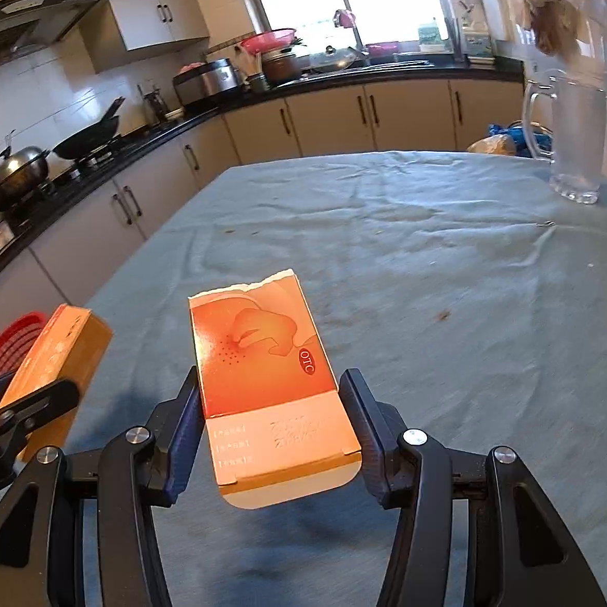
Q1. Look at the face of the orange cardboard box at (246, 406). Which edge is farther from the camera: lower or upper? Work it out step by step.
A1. Normal (right, down, forward): [0.03, -0.63, -0.77]
Result: Upper.

